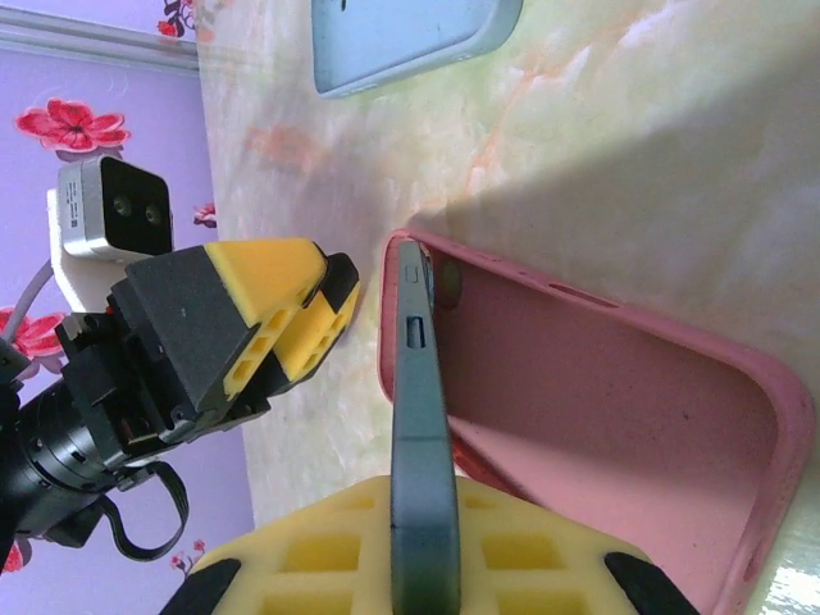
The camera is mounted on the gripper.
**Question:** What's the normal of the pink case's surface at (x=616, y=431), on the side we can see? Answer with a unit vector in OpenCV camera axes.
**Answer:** (-0.85, 0.09, -0.52)

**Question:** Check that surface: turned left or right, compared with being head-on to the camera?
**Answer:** left

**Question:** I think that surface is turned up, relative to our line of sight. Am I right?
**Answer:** nope

